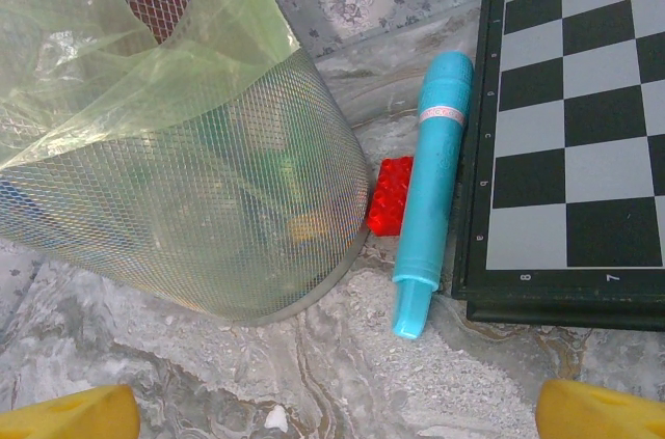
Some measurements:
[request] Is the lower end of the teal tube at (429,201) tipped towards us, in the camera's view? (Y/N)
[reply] Y
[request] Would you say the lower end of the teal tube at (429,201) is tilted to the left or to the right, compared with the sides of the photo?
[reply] To the left.
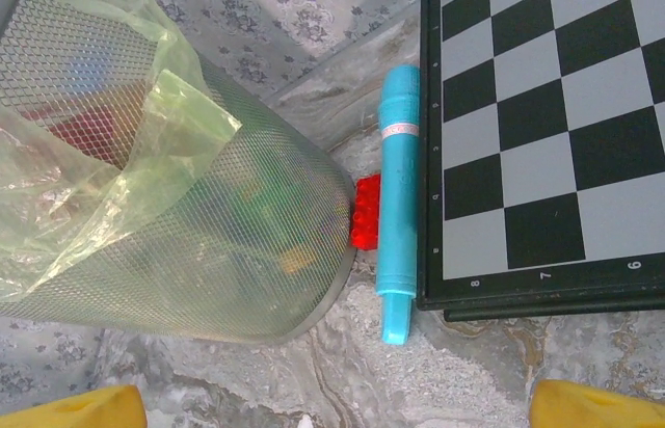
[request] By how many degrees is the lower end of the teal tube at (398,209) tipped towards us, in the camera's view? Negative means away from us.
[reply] 23
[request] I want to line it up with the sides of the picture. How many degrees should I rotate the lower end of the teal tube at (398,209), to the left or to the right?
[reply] Turn it to the right by 1 degree.
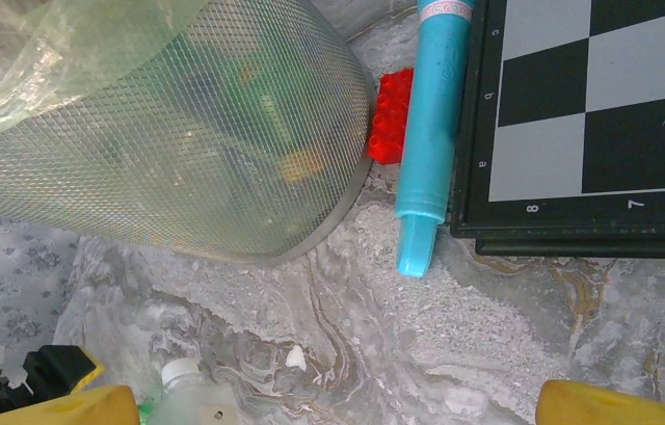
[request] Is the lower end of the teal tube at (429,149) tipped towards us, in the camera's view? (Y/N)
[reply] Y
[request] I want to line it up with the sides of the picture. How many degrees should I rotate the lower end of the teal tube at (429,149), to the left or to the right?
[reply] Turn it to the right by 7 degrees.
